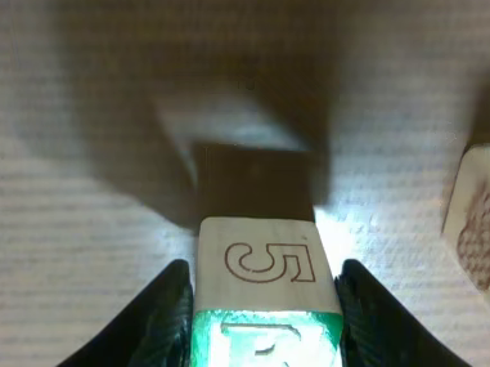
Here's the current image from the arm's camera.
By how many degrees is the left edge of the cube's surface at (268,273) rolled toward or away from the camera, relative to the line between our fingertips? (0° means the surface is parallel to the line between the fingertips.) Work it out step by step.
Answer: Normal (right, down, forward): (0.02, -0.83, -0.56)
Line between the fingertips: (1.00, 0.01, -0.03)
Result: 1 degree toward
